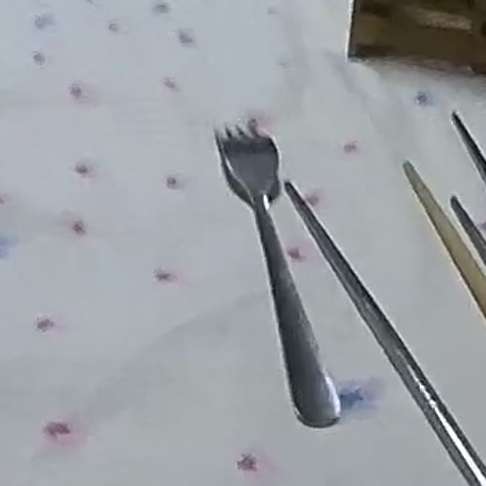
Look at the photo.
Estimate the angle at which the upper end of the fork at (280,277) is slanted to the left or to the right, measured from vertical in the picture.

to the left by 14°

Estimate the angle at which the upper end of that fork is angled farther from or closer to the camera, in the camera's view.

farther from the camera by 46°

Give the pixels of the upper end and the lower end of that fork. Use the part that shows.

(240,124) and (318,428)

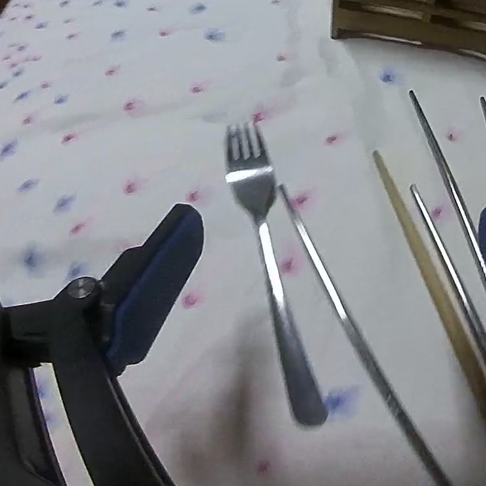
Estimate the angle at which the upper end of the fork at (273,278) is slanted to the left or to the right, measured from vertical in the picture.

to the left by 13°

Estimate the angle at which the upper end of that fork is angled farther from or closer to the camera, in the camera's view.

farther from the camera by 18°

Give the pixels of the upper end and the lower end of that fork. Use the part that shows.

(242,124) and (314,427)

